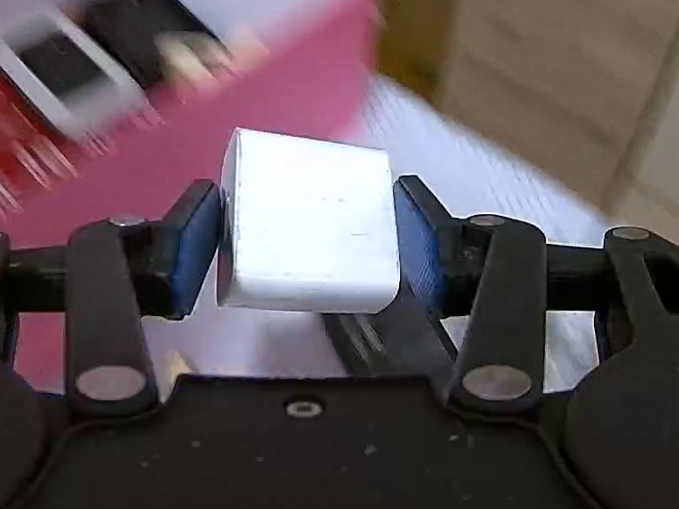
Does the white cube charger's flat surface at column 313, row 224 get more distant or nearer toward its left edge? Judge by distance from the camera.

nearer

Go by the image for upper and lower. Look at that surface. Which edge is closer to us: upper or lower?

lower

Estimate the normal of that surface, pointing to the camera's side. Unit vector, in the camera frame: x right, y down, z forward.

(0.24, -0.40, -0.89)

